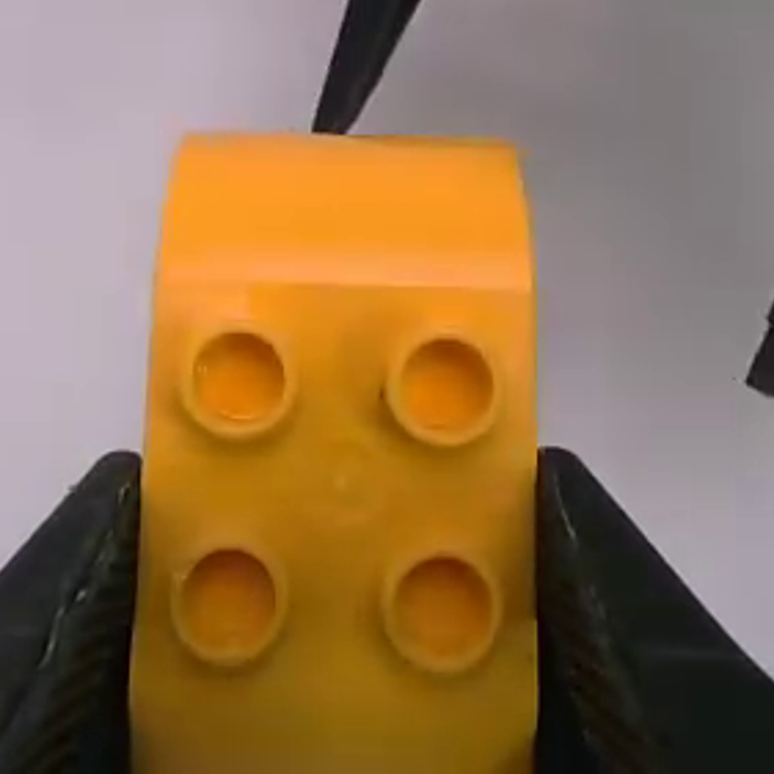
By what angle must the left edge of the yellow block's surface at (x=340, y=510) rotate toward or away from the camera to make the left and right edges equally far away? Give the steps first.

Normal (right, down, forward): x=0.01, y=0.03, z=-1.00
Result: turn it 2° toward the camera

